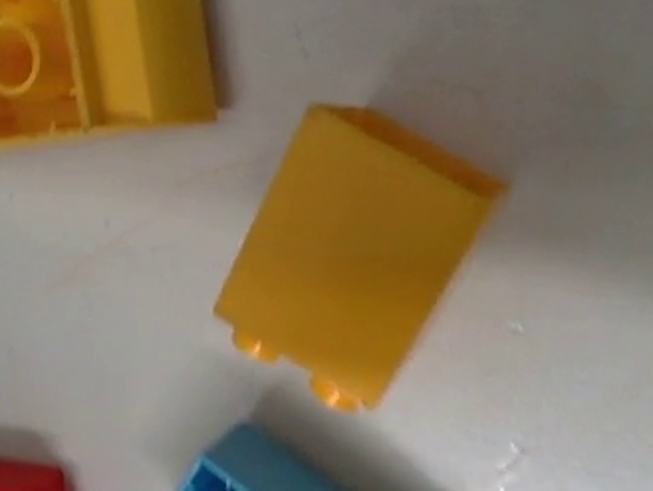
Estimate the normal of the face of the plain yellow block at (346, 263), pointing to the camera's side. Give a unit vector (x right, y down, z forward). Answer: (-0.31, 0.15, -0.94)
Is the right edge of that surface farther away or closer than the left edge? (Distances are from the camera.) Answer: Closer
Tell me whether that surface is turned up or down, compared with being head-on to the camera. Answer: Down
